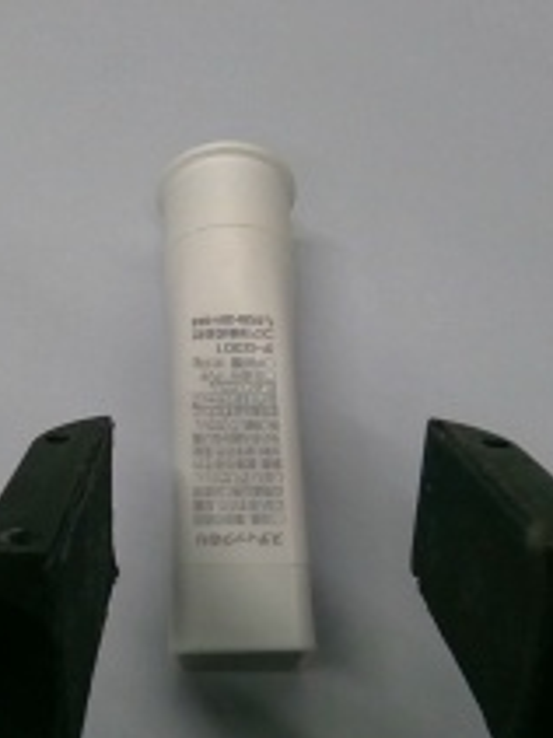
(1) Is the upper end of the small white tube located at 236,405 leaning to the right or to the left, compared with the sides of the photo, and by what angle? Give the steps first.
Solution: Ends: upper 226,140; lower 245,667
Result: 2 degrees to the left.
